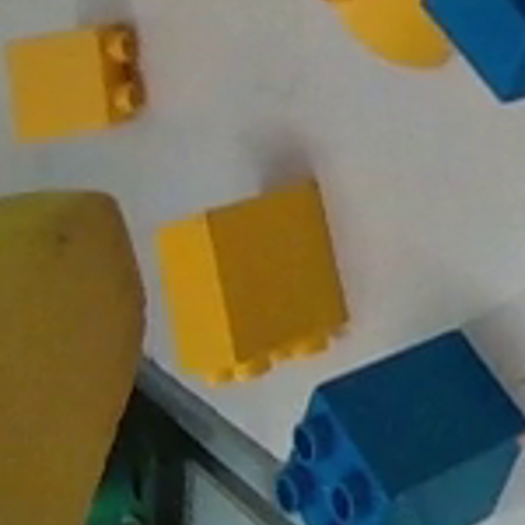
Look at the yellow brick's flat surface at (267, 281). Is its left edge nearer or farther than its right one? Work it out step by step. Normal (right, down, forward): (0.37, -0.12, -0.92)
Result: nearer
